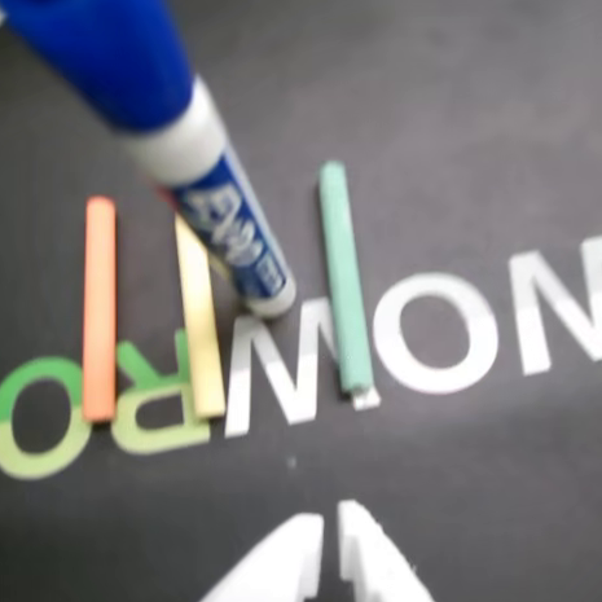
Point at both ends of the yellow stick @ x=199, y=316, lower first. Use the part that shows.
x=212, y=417 and x=186, y=214

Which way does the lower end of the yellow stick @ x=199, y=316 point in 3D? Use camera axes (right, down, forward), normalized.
x=0.19, y=0.92, z=-0.34

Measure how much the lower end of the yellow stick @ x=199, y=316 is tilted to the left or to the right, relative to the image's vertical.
Right by 7°

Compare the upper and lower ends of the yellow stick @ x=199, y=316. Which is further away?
Upper

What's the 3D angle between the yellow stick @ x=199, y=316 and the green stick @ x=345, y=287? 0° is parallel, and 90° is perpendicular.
6°

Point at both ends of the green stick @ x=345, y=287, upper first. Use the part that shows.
x=328, y=161 and x=361, y=409

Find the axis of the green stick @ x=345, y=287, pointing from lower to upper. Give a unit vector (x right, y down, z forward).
x=-0.09, y=-0.94, z=0.33

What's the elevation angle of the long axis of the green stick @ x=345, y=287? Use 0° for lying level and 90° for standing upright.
0°

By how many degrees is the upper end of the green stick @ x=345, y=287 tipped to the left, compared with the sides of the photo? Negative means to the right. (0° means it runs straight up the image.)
8

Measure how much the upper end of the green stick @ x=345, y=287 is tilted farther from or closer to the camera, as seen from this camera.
Farther by 22°

